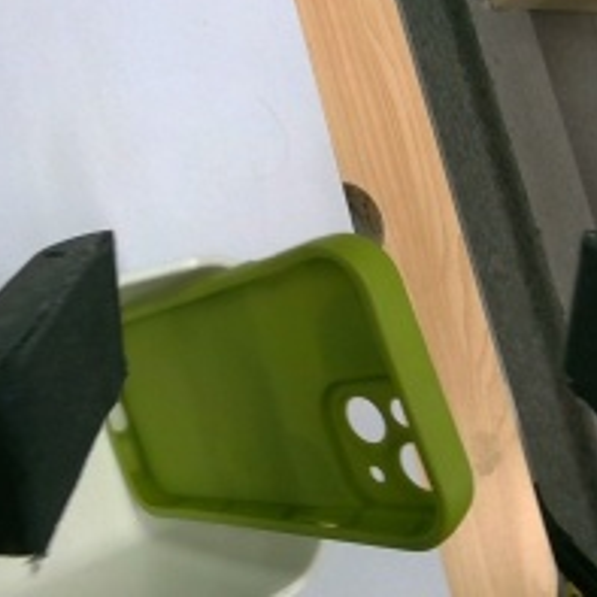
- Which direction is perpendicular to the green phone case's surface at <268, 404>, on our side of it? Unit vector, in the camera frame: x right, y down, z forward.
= x=-0.65, y=0.34, z=-0.68
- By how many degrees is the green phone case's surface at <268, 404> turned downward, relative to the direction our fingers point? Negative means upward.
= 4
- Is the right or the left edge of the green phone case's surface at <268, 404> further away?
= Left
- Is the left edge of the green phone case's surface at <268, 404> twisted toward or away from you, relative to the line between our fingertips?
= Away
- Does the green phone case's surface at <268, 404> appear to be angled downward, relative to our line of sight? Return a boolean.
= True
